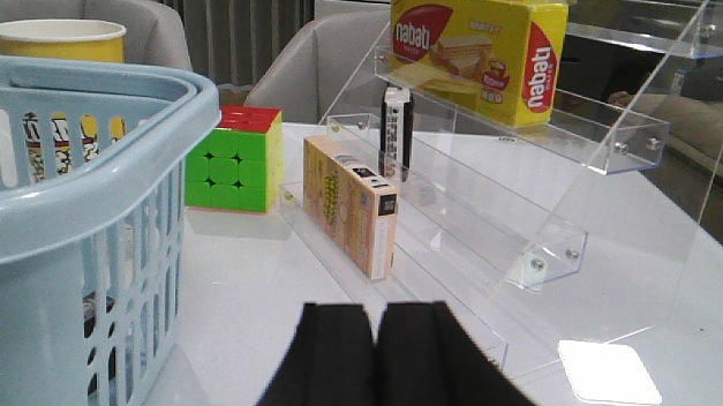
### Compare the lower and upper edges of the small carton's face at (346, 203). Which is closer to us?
the upper edge

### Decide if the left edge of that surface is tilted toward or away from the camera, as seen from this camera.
away from the camera

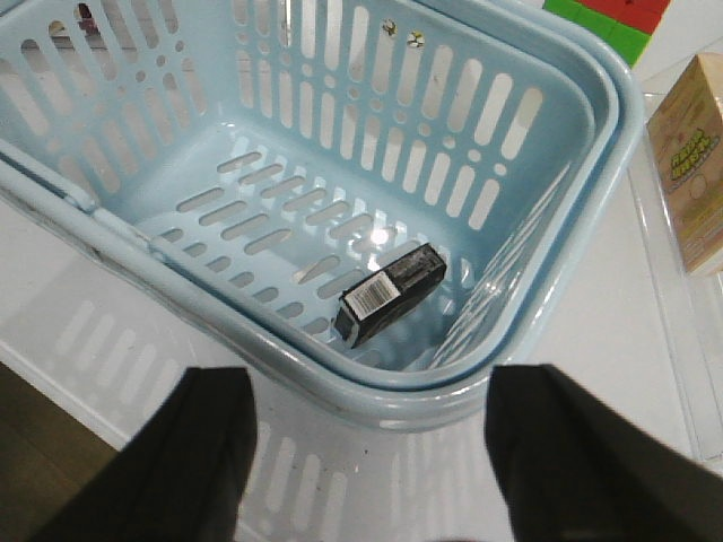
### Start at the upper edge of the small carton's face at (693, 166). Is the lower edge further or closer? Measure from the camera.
closer

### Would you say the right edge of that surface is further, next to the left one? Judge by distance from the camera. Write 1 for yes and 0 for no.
0

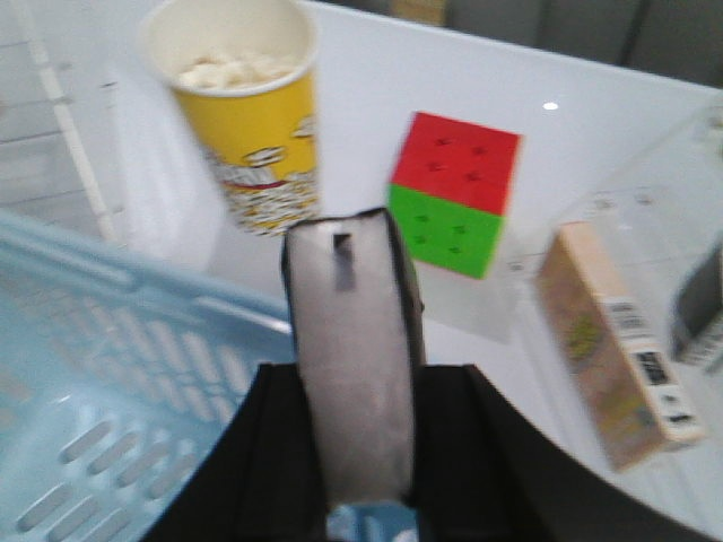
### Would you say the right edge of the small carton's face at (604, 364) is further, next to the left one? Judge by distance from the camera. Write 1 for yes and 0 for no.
0

